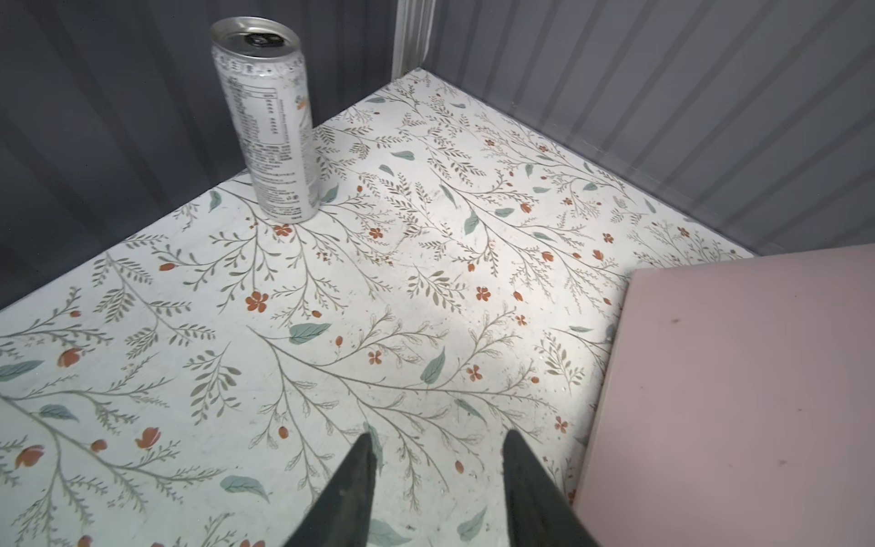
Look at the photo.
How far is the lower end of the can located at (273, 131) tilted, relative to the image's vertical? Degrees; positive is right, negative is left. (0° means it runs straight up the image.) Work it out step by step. Ends: lower (294, 222); upper (247, 16)
Result: 13
